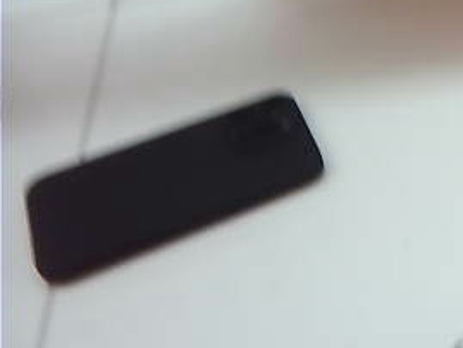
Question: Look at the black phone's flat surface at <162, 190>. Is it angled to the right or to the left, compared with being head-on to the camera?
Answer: left

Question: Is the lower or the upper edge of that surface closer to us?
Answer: lower

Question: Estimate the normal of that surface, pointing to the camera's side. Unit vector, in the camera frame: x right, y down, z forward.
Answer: [-0.29, -0.64, -0.71]

